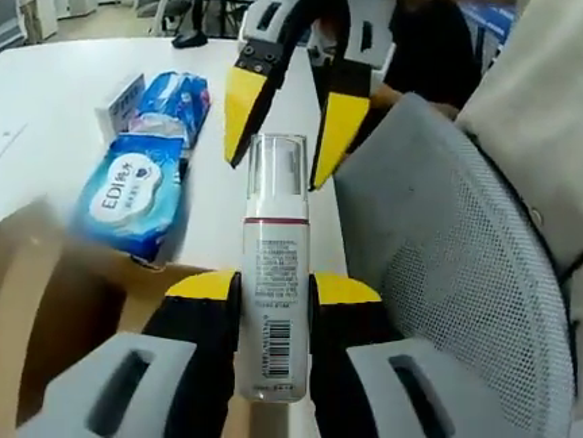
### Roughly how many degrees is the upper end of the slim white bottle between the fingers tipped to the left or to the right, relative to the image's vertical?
2° to the right.

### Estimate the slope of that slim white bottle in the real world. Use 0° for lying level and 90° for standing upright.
22°.

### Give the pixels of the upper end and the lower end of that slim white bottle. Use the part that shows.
column 280, row 135 and column 268, row 402

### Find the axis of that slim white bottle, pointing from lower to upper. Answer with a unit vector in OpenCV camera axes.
[0.02, -0.97, 0.22]

